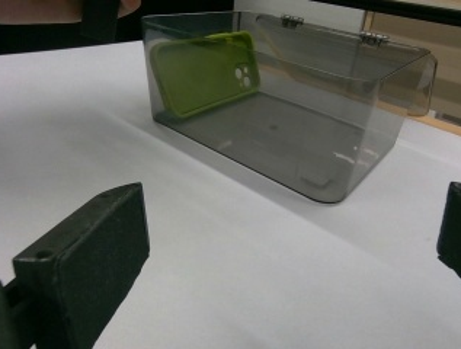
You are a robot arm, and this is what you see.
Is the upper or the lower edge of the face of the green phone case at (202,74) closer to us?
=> the upper edge
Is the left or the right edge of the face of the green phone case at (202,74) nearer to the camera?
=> the right edge
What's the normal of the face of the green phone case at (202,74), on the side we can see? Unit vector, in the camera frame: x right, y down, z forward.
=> x=-0.67, y=0.41, z=-0.63
